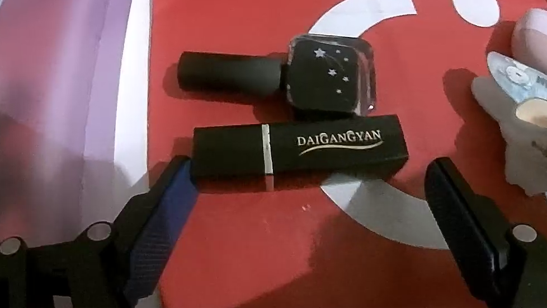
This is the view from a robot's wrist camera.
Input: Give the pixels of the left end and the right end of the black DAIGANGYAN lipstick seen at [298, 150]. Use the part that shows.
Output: [188, 154] and [407, 140]
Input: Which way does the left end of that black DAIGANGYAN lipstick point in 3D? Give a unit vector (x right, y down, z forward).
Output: (-1.00, 0.06, -0.04)
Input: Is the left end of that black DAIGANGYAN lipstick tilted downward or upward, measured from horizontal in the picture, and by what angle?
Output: 4 deg down
